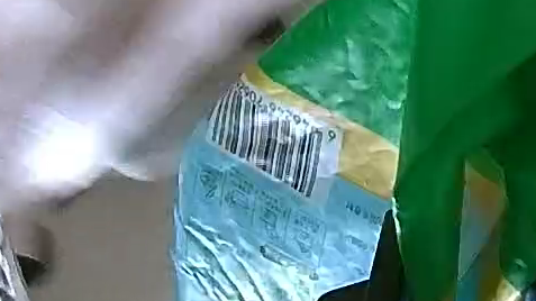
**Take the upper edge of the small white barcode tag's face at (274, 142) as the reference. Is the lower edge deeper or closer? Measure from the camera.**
deeper

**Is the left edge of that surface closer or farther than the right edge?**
farther

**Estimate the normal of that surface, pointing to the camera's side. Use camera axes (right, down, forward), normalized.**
(-0.56, 0.17, -0.81)

